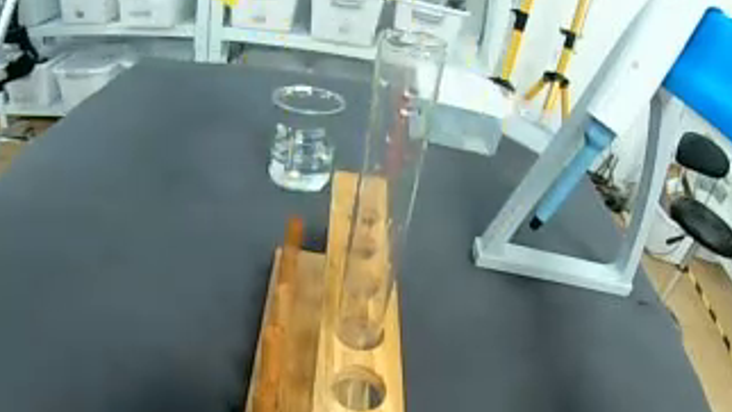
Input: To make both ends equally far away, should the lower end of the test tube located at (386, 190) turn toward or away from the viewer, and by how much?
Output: turn it toward the viewer by 35°
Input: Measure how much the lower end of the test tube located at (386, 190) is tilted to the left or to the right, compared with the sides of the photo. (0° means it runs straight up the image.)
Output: left by 12°
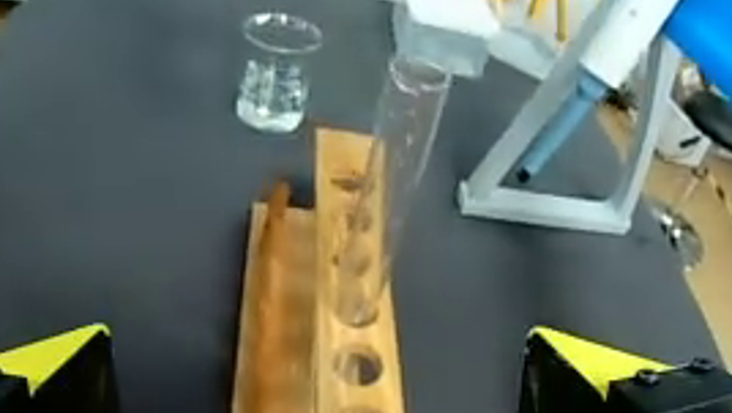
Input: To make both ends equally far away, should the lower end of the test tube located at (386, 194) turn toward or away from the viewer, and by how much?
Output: turn it toward the viewer by 43°
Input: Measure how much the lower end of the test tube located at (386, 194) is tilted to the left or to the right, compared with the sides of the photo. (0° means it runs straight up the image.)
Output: left by 15°
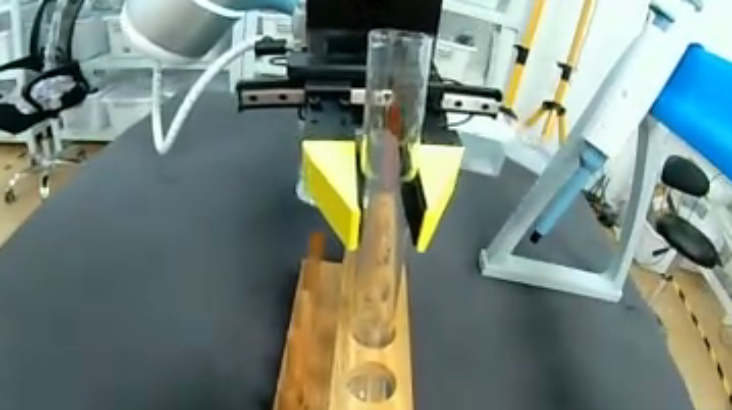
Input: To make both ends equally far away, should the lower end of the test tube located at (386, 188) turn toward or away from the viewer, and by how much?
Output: turn it toward the viewer by 28°
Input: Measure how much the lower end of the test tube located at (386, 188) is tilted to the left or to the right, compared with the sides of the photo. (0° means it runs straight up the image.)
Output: left by 4°
